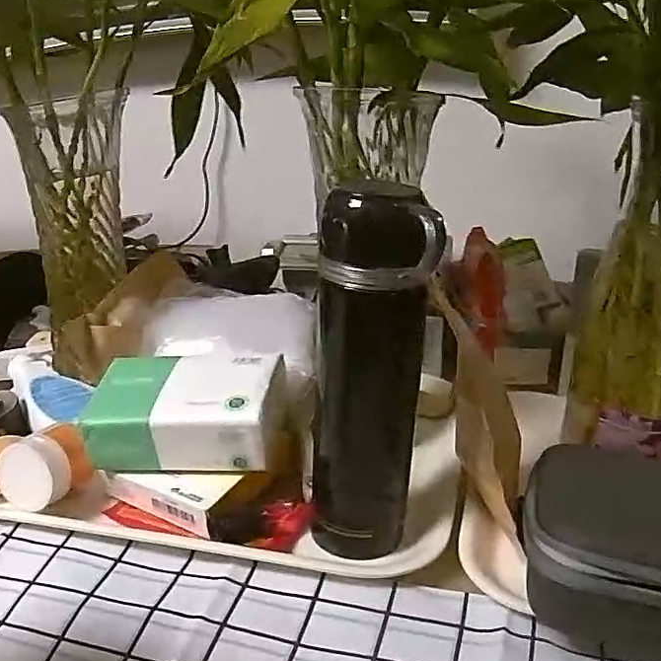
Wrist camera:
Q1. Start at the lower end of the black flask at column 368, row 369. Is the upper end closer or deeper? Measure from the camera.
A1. Closer.

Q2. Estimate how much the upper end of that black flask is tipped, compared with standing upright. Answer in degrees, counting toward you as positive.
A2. 0

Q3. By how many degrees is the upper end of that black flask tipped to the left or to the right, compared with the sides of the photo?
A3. 4 degrees right.

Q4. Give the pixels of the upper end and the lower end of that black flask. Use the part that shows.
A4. column 378, row 182 and column 355, row 559

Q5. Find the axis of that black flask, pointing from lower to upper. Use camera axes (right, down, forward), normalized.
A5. (0.03, -0.92, -0.38)

